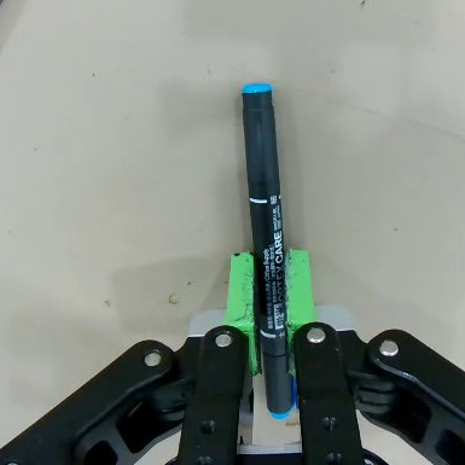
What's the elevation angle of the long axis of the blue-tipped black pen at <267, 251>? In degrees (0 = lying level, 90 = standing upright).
8°

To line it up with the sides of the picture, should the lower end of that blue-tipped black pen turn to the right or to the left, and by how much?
Turn it to the left by 4°

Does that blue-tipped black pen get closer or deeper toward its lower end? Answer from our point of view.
Deeper

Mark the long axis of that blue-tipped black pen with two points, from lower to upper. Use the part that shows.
<280, 418> and <255, 83>

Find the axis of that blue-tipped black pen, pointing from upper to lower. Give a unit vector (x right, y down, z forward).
x=0.09, y=0.96, z=0.25

